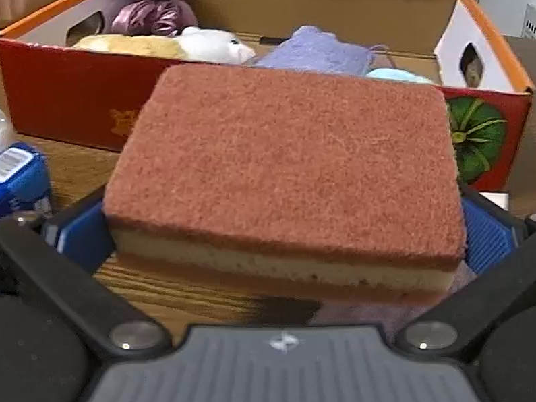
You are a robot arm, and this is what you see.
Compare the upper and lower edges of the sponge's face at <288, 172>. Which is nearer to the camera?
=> Lower.
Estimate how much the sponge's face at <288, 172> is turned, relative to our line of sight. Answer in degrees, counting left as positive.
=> -3
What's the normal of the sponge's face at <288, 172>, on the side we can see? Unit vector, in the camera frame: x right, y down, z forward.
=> x=0.02, y=-0.60, z=-0.80
